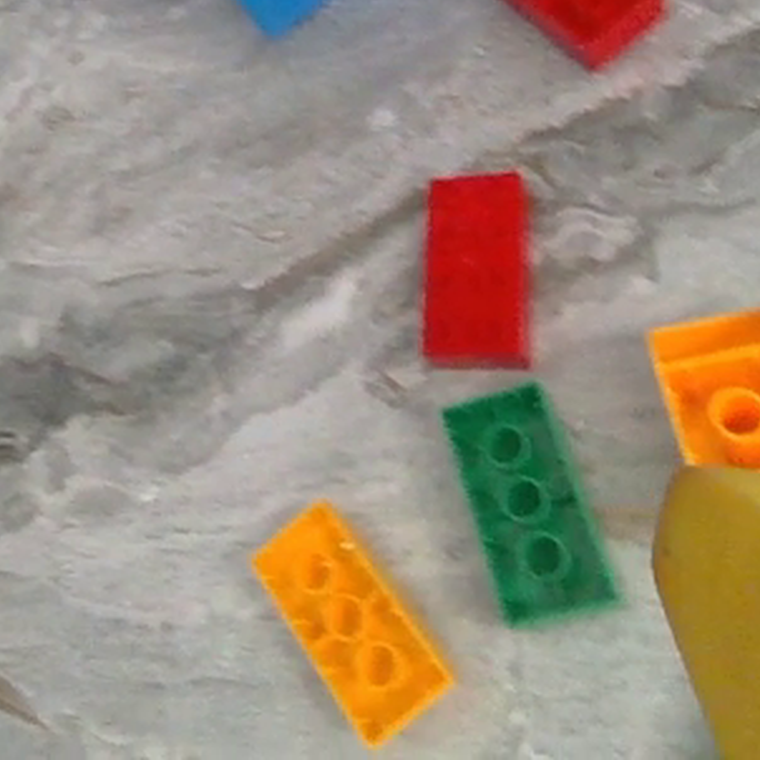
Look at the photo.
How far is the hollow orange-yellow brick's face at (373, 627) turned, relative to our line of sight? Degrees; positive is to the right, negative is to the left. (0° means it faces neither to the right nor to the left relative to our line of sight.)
-16
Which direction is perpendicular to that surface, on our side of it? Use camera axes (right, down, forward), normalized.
[-0.27, -0.27, -0.92]
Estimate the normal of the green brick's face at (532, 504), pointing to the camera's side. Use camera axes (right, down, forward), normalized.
[-0.27, -0.26, -0.93]
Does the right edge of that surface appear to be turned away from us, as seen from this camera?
no
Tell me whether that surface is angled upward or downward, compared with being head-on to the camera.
upward
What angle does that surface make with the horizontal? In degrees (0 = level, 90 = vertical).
3°
